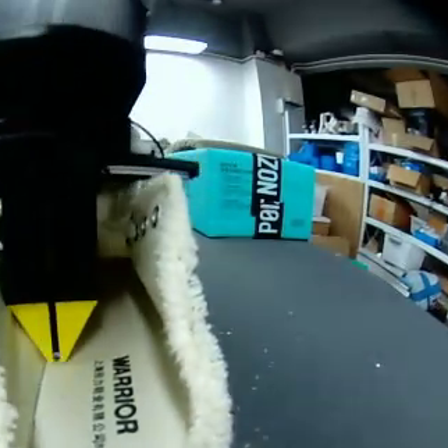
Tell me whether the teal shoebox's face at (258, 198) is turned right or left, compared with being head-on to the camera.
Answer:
right
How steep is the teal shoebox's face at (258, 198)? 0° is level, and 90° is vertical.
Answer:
89°
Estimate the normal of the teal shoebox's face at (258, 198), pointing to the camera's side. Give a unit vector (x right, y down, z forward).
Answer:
x=0.44, y=0.19, z=-0.88
